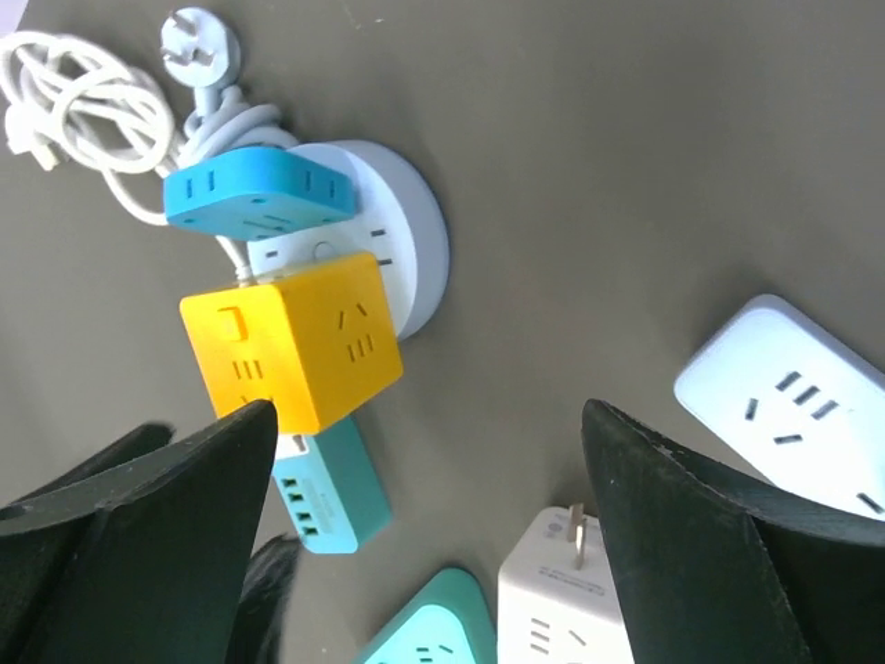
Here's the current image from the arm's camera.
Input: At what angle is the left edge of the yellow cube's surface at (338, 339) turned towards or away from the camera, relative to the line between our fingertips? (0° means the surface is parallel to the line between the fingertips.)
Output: towards by 56 degrees
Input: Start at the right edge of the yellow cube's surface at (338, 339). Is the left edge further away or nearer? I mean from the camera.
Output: nearer
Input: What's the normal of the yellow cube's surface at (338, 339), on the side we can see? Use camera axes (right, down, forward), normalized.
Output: [0.84, -0.06, -0.54]
